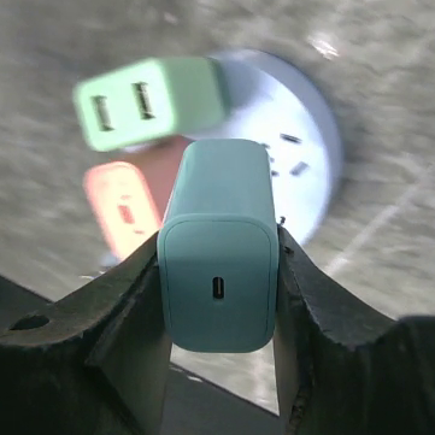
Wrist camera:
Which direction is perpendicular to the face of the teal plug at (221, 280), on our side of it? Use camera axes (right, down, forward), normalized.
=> [-0.04, 0.50, -0.87]
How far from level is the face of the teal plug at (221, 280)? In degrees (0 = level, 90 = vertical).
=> 24 degrees
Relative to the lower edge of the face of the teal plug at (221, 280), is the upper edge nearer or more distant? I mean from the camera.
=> nearer
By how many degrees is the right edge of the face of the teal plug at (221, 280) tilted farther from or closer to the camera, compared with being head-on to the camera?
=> 2 degrees closer to the camera
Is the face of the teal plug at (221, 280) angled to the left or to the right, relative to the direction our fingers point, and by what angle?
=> 1 degree to the right
